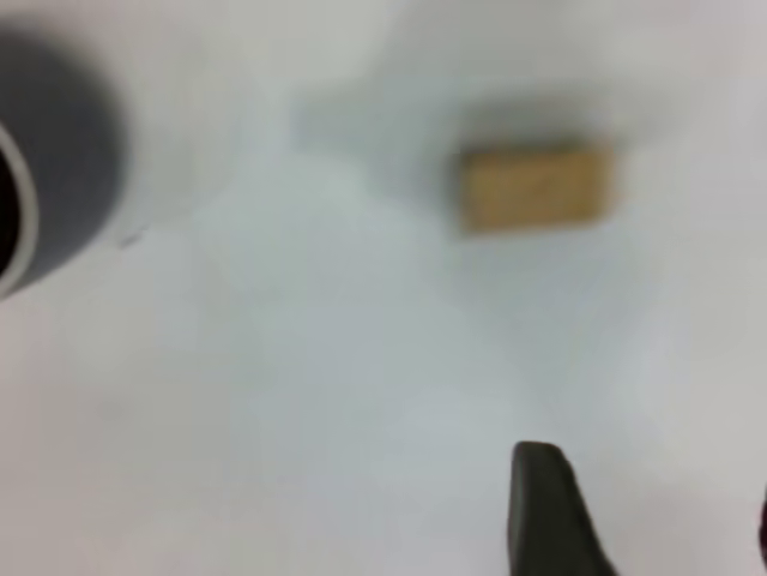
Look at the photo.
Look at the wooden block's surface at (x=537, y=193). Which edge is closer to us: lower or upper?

upper

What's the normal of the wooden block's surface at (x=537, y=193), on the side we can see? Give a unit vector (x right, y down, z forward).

[0.06, 0.41, -0.91]

